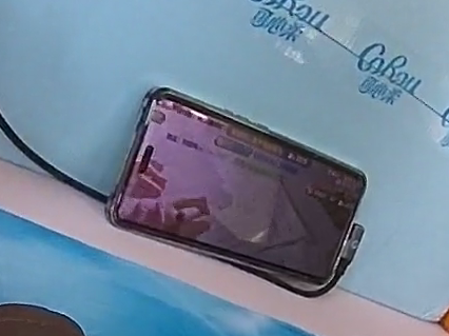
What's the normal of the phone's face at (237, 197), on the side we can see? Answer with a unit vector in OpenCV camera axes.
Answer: x=0.54, y=0.20, z=-0.82
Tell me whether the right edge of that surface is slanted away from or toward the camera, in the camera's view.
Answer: Away from the camera
